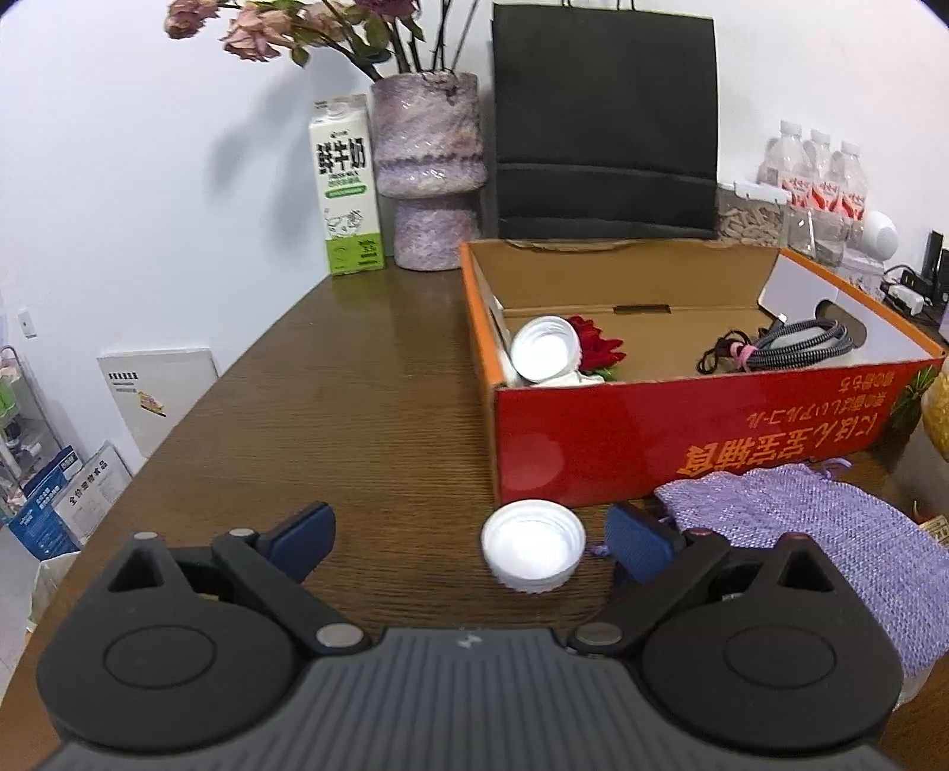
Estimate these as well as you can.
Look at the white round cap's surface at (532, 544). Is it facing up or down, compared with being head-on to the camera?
up

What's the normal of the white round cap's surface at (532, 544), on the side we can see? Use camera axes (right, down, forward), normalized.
x=-0.08, y=-0.82, z=-0.57

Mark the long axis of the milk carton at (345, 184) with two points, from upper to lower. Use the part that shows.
(335, 98) and (358, 271)

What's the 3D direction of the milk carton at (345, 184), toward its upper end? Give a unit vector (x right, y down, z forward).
x=-0.06, y=-0.86, z=-0.51

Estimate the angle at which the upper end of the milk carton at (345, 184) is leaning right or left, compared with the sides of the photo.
left by 8°

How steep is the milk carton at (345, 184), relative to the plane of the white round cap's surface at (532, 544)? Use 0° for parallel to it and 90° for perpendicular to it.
86°

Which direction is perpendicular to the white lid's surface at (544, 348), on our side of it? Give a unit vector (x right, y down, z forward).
x=-0.39, y=-0.44, z=-0.81

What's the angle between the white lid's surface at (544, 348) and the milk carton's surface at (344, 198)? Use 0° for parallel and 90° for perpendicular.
65°

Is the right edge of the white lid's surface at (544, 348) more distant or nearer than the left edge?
nearer

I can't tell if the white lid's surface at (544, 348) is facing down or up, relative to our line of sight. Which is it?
up

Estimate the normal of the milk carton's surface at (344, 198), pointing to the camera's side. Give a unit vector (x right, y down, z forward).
x=0.13, y=0.50, z=-0.85

